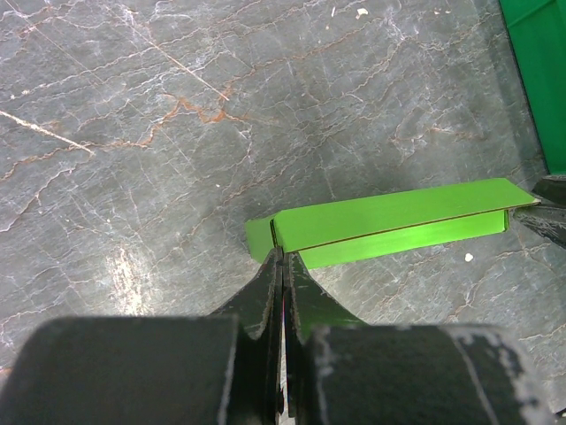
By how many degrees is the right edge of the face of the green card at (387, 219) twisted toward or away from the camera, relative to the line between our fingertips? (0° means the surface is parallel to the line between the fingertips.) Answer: 2 degrees away
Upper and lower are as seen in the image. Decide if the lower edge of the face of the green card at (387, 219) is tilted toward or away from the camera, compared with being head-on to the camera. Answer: toward
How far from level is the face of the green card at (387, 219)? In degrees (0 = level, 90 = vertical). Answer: 49 degrees
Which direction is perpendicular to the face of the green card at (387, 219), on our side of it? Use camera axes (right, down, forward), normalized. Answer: [0.02, -0.77, -0.64]
